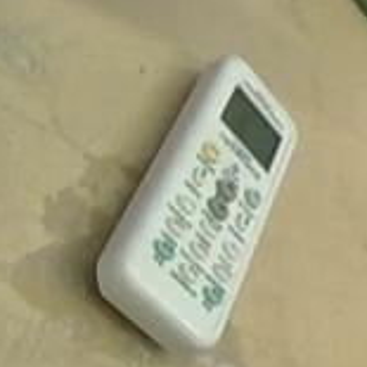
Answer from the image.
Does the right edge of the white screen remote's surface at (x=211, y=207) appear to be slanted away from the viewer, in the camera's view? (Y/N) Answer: Y
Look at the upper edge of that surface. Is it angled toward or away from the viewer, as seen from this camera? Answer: away
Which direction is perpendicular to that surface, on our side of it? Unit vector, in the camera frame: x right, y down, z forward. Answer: (0.73, -0.30, -0.61)
